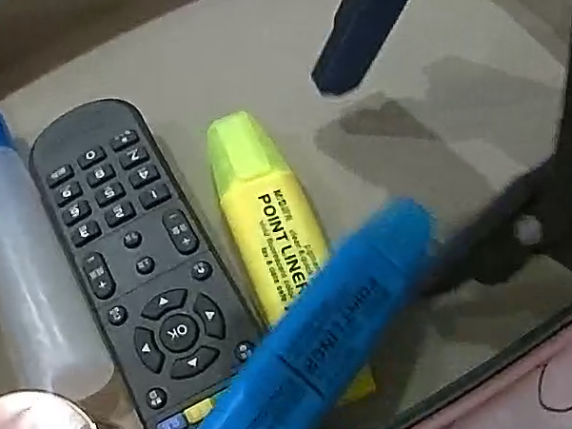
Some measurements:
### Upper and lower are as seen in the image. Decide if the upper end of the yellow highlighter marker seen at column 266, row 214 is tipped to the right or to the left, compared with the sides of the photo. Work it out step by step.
Ends: upper column 232, row 114; lower column 298, row 316
Result: Left.

